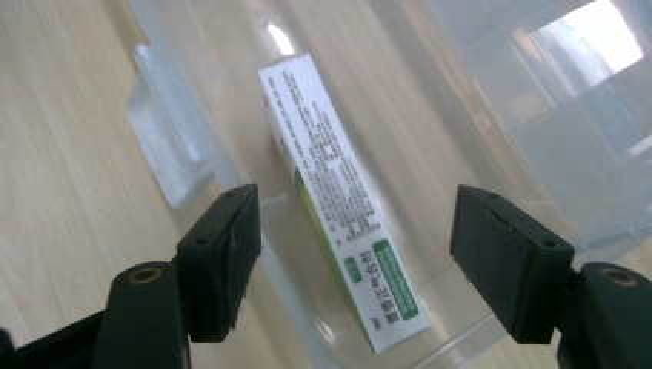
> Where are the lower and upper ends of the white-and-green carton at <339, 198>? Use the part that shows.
<405, 342> and <277, 61>
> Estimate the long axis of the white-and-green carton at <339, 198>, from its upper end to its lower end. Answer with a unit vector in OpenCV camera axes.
x=0.41, y=0.90, z=-0.13
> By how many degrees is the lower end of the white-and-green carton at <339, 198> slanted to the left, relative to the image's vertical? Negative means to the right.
-25
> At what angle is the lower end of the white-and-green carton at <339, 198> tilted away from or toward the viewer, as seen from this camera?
5 degrees toward
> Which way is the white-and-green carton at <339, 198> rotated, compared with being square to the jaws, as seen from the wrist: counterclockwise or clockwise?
CCW
